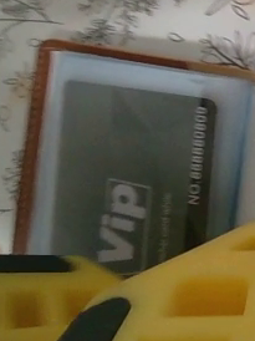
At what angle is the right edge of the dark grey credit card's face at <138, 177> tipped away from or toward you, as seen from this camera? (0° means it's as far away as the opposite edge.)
Toward by 37 degrees
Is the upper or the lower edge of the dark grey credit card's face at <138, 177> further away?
Lower
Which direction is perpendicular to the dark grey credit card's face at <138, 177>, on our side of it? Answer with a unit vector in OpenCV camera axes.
[-0.60, 0.19, -0.77]
